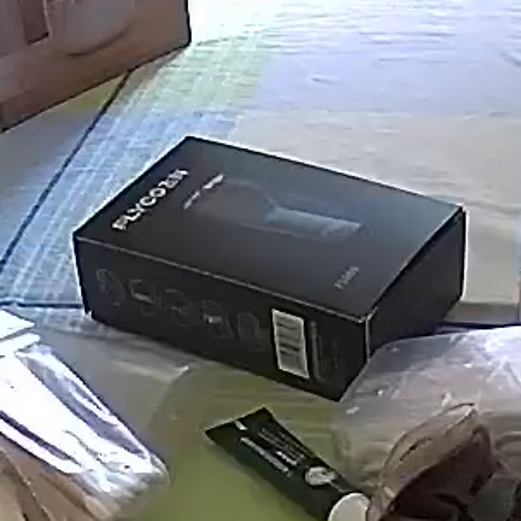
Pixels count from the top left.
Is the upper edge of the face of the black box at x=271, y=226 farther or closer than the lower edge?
Farther.
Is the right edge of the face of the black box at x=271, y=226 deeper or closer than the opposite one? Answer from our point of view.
Closer.
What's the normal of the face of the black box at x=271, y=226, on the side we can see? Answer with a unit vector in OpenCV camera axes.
[-0.10, -0.80, -0.59]
